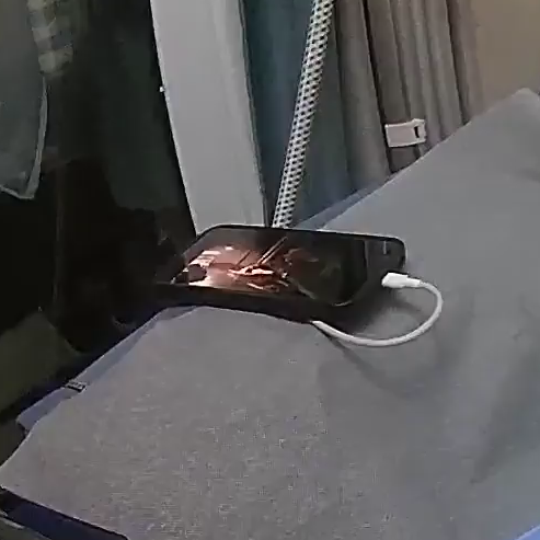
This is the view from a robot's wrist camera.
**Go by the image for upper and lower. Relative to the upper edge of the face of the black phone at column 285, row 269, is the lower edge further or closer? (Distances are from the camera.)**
Closer.

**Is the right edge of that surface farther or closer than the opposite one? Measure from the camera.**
Closer.

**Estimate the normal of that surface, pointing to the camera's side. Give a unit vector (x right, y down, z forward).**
(-0.22, -0.87, -0.45)

